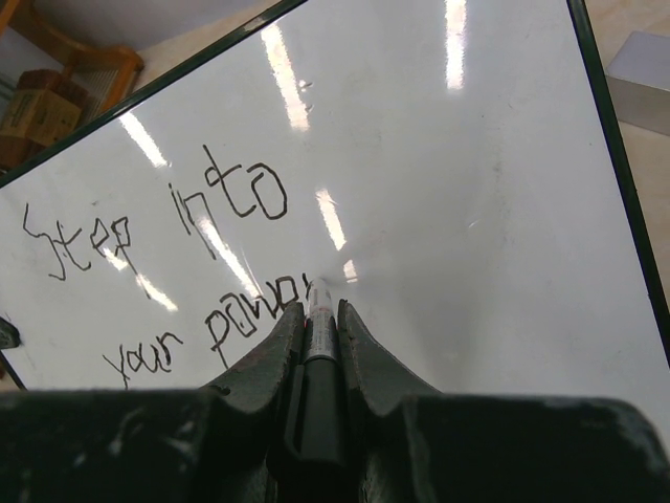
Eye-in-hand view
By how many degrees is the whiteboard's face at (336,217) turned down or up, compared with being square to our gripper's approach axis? up by 31°
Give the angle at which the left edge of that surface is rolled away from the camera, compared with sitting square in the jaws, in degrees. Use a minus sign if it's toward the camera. 14
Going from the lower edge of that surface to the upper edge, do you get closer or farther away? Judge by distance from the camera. closer
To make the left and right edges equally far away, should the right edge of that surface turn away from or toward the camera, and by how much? turn it away from the camera by 13°
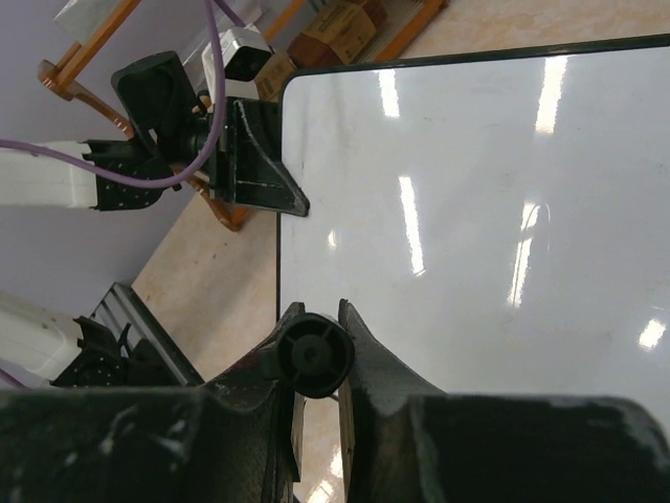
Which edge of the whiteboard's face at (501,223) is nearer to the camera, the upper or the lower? the upper edge
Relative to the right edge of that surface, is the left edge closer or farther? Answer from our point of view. farther
